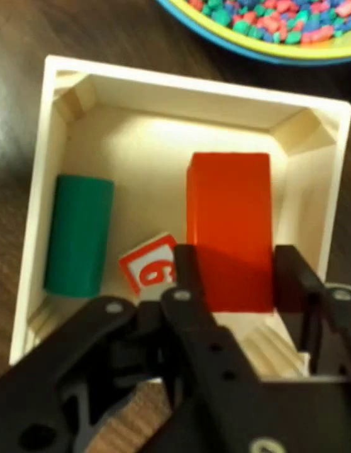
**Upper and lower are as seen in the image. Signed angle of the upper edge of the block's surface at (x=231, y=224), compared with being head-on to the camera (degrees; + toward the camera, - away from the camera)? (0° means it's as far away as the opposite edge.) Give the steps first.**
Normal (right, down, forward): [0.03, -0.05, -1.00]
Result: -3

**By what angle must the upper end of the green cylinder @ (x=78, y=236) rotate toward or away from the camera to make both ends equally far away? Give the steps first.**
Ends: upper (x=82, y=176); lower (x=73, y=297)
Axis, lower to upper (right, down, forward): [0.09, -0.99, -0.05]
Result: Turn it 6° away from the camera.

